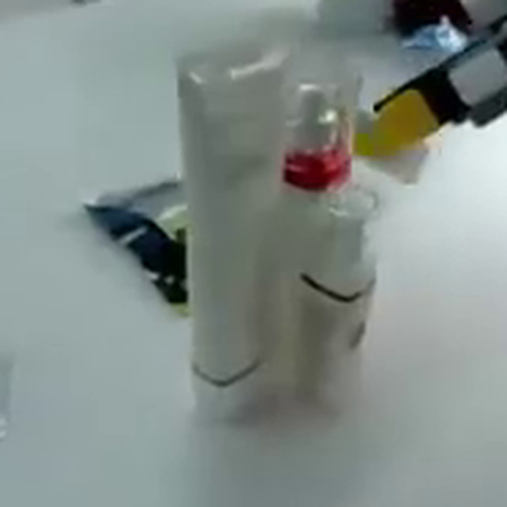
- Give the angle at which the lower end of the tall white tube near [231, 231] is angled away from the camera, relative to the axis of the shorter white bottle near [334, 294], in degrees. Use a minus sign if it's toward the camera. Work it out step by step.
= Ends: lower [228, 416]; upper [232, 46]
Axis, upper to lower (right, down, forward): (-0.03, 0.83, 0.56)
Other ends: lower [320, 403]; upper [344, 185]
Other axis, upper to lower: (-0.01, 0.87, 0.50)
Result: 4
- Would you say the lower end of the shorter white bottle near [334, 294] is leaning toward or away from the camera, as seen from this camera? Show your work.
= Ends: lower [320, 403]; upper [344, 185]
Axis, upper to lower (right, down, forward): (-0.01, 0.87, 0.50)
Result: away from the camera
